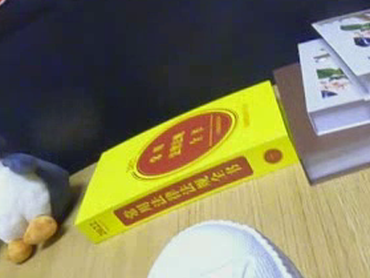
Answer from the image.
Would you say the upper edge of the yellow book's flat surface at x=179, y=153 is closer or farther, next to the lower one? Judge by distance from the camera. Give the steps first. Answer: Normal (right, down, forward): (-0.48, -0.78, -0.39)
Result: Farther
